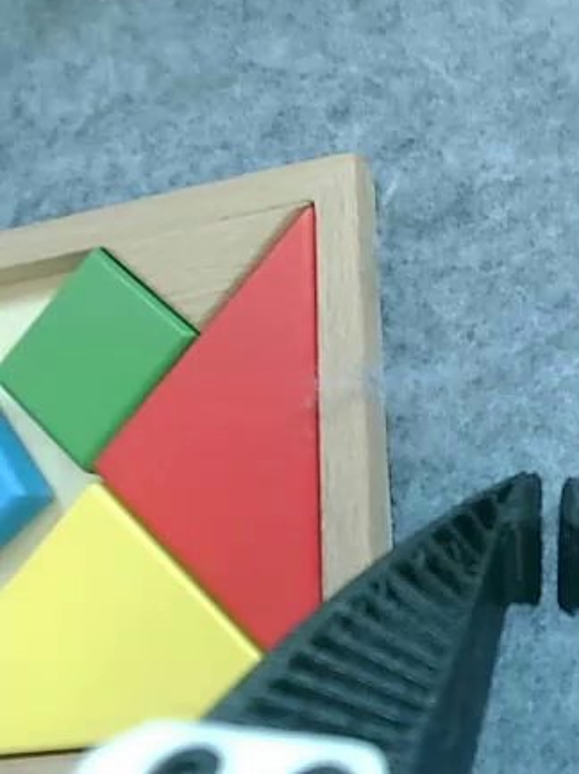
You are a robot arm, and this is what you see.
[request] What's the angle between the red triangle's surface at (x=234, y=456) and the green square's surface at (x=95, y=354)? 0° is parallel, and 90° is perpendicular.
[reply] 1°
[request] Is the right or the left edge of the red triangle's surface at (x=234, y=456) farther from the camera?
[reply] the left edge
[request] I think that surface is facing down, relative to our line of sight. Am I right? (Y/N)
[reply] N
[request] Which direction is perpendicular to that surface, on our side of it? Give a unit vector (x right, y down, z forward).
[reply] [-0.51, -0.22, -0.83]
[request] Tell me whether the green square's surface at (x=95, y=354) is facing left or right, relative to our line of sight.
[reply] left
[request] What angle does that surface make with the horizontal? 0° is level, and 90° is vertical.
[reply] 1°
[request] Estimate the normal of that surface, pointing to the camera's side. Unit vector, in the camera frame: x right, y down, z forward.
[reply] [-0.51, -0.20, -0.83]
